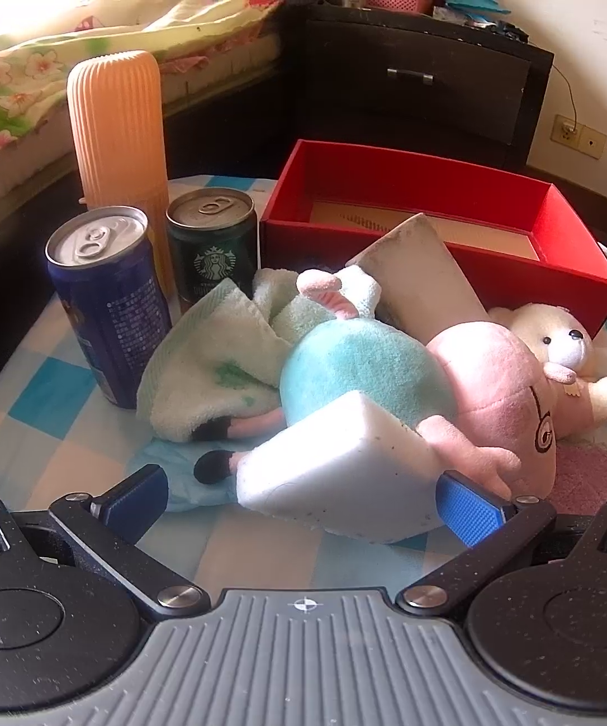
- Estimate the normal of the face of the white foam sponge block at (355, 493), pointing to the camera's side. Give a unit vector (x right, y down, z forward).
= x=0.05, y=0.60, z=-0.80
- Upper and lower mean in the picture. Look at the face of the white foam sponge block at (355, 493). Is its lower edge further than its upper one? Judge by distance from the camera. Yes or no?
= yes
